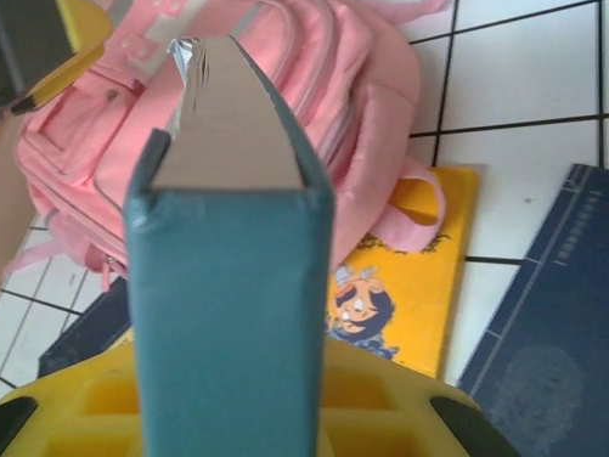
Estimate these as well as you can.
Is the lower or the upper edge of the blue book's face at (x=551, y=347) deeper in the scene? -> Upper
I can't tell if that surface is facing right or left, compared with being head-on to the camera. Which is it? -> Left
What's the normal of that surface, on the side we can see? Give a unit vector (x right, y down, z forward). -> [-0.52, -0.41, -0.75]
